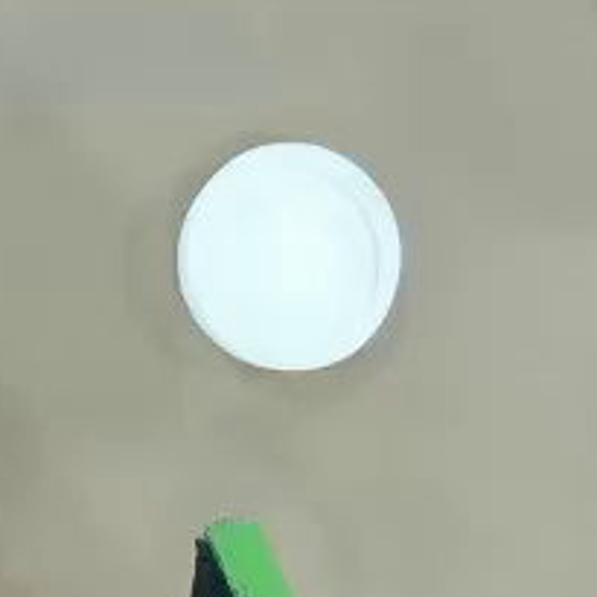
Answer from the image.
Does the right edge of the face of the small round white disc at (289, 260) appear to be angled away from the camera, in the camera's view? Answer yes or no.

Yes

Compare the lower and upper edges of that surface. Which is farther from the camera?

Upper

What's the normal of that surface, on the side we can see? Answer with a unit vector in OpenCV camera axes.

[0.32, -0.15, -0.94]

